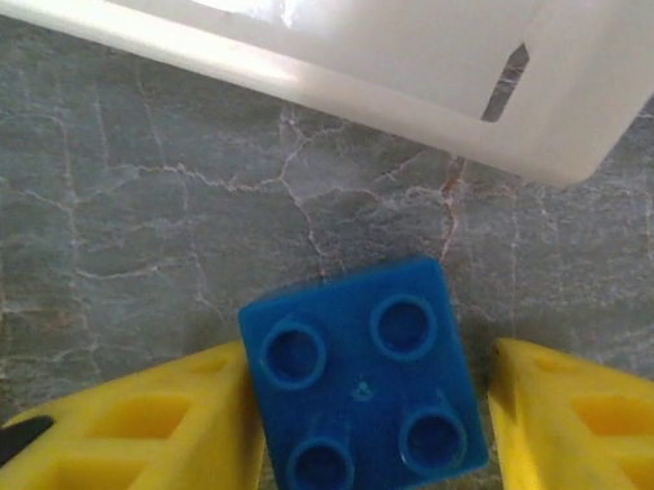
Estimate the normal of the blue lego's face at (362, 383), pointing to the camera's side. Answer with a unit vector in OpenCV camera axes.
(-0.10, 0.06, -0.99)
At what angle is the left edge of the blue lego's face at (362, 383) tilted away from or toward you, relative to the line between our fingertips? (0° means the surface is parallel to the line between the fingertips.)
0°
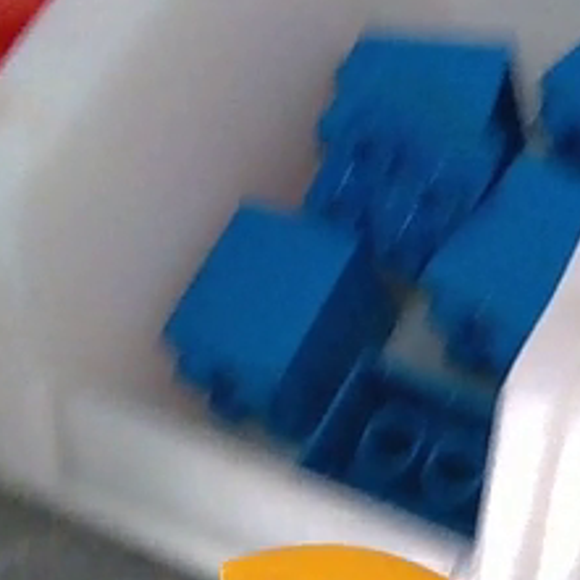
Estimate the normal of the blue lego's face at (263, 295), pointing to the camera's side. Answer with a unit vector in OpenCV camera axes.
(-0.33, -0.53, -0.78)
